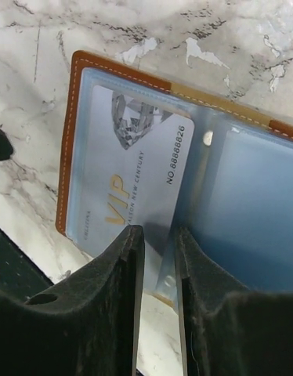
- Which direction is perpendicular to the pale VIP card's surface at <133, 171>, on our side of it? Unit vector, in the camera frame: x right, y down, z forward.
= (-0.60, 0.25, -0.76)
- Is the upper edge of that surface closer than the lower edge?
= Yes.
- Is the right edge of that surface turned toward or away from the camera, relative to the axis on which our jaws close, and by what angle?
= 33 deg toward.
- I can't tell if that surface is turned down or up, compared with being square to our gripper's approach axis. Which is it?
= Up.
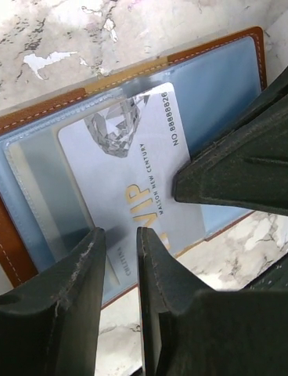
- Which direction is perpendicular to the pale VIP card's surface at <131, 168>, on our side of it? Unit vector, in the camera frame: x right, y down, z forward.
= (0.55, 0.24, -0.80)
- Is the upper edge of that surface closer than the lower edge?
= Yes.
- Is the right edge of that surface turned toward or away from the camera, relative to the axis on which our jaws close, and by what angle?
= 32 deg away.
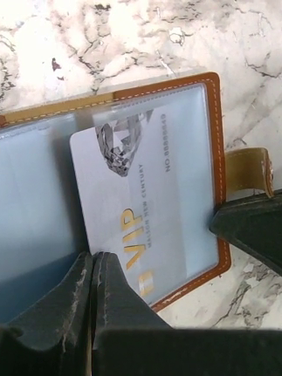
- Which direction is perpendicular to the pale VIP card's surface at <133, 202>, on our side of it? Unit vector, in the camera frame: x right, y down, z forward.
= (0.68, 0.14, -0.72)
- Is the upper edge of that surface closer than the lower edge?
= Yes.
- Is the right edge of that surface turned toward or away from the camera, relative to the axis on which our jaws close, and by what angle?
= 39 deg away.
